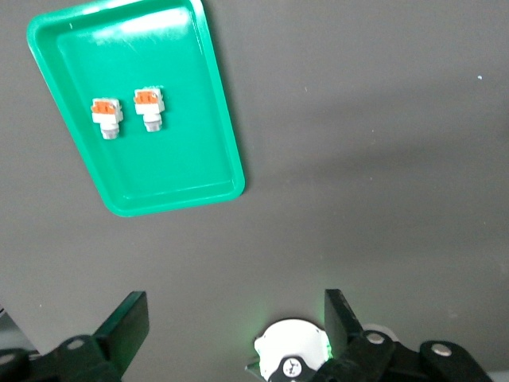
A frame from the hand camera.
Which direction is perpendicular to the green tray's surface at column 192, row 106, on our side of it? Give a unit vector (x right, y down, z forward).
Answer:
x=-0.06, y=0.43, z=-0.90
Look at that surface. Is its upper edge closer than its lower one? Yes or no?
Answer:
yes
